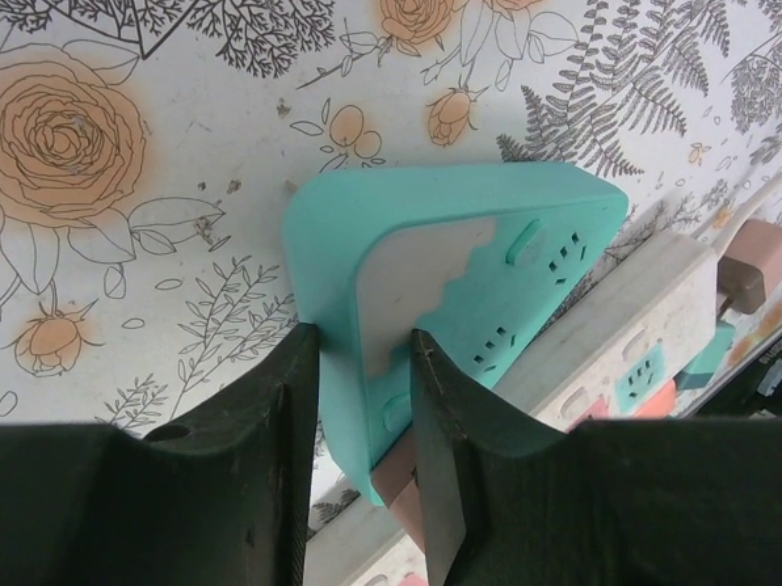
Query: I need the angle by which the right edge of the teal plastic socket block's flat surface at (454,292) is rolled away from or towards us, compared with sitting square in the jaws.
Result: Away by 35 deg.
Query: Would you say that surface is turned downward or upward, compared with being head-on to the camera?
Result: Down.
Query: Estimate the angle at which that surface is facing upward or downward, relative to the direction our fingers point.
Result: Up by 14 deg.
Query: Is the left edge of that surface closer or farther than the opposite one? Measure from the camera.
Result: Closer.
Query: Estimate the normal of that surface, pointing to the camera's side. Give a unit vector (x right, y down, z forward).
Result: (0.60, 0.51, -0.62)
